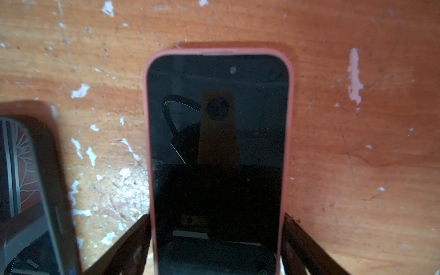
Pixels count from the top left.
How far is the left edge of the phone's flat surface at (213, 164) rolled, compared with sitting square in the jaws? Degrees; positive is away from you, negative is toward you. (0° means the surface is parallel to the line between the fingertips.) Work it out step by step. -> Normal (right, down, forward): [0.00, 0.13, -0.99]
Line between the fingertips: [1.00, 0.00, 0.04]
Result: 2
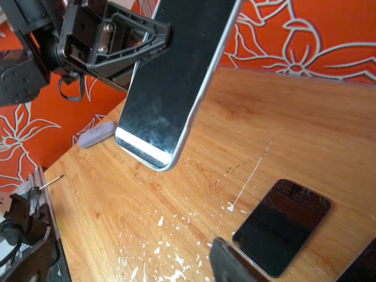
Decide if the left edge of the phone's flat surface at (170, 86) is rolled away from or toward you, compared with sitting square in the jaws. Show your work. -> Normal (right, down, forward): [-0.34, -0.11, -0.94]
Line between the fingertips: [0.95, 0.00, 0.32]
Result: Away.
